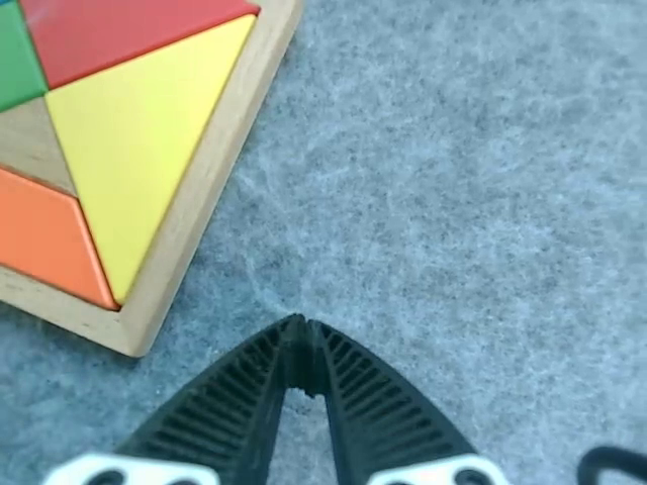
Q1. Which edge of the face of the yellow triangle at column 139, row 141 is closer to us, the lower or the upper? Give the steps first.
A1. Normal (right, down, forward): x=-0.02, y=-0.14, z=-0.99
Result: The lower edge.

